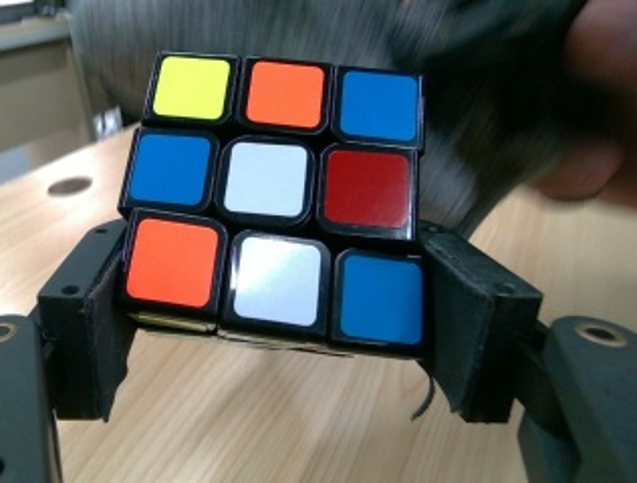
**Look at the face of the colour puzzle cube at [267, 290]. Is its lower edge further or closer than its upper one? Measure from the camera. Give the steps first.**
Normal (right, down, forward): x=0.20, y=-0.25, z=-0.94
Result: Closer.

